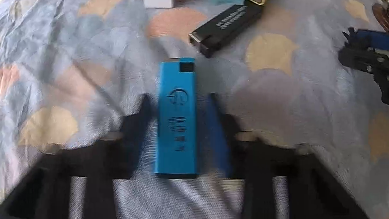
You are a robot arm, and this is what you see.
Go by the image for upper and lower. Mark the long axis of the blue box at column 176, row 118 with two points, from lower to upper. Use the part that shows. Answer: column 175, row 178 and column 177, row 57
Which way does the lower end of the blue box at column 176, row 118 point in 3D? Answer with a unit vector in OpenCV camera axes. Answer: x=0.03, y=0.92, z=-0.38
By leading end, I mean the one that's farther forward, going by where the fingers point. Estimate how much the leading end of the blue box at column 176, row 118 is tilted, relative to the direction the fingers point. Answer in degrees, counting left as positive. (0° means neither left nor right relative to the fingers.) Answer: -1
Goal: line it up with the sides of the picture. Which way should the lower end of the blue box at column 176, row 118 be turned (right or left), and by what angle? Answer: Turn it 1° right
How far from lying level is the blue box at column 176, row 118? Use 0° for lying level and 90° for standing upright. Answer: 1°
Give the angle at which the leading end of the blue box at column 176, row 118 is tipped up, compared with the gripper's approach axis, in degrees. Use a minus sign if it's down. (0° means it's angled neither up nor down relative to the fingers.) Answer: 35
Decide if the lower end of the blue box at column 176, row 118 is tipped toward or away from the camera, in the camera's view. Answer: Toward
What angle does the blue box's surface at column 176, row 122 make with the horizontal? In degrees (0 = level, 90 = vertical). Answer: 1°
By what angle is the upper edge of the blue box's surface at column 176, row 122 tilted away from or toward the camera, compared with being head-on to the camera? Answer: 19° away
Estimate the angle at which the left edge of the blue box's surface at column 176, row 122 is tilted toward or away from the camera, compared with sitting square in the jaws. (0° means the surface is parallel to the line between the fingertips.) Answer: 3° away
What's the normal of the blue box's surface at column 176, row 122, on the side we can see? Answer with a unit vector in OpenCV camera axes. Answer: x=0.03, y=-0.38, z=-0.92
